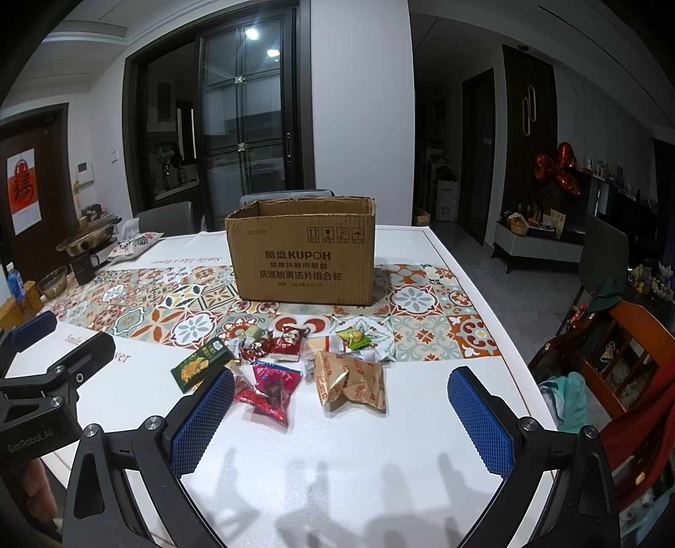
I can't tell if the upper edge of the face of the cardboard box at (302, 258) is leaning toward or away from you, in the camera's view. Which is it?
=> Toward.
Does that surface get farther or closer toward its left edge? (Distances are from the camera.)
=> Farther.
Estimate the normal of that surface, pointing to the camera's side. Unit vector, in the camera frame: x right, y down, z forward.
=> [-0.12, 0.47, -0.87]
